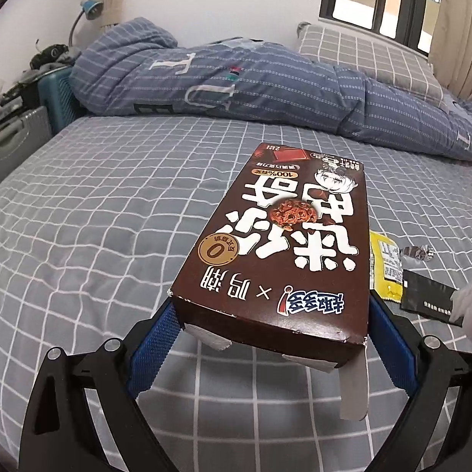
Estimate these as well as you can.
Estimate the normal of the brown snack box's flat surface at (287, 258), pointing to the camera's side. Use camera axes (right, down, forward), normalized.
(-0.06, -0.65, -0.75)

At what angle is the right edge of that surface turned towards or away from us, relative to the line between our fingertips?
2° away

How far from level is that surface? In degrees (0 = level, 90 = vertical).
7°

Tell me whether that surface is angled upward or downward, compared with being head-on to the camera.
Up

